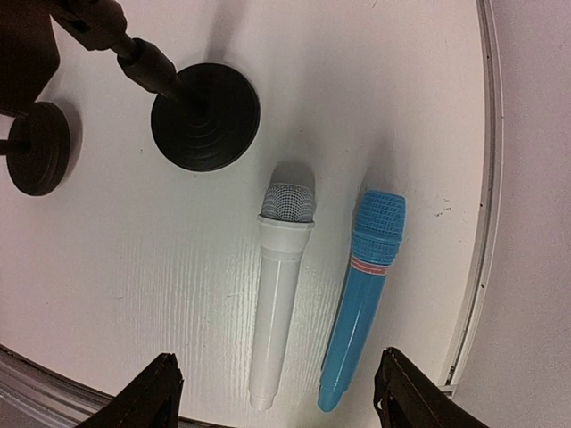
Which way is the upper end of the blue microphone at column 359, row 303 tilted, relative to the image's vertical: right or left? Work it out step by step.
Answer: Ends: upper column 387, row 193; lower column 322, row 410
Result: right
